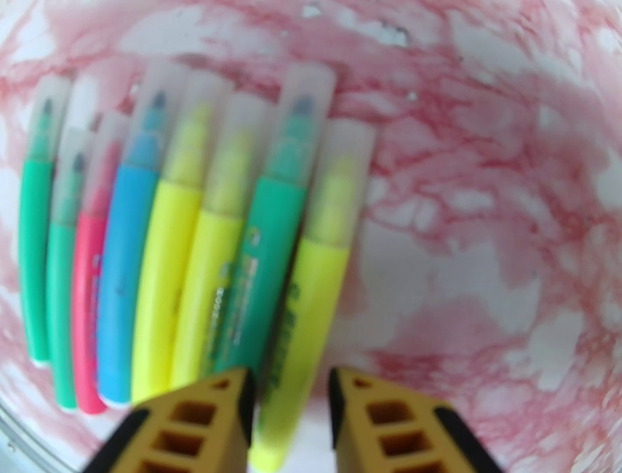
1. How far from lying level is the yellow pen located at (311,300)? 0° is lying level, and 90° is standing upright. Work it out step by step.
Ends: upper (352,120); lower (263,471)
Axis, lower to upper (right, down, forward): (0.23, -0.97, -0.05)
Up: (-0.02, 0.13, -0.99)
Result: 5°
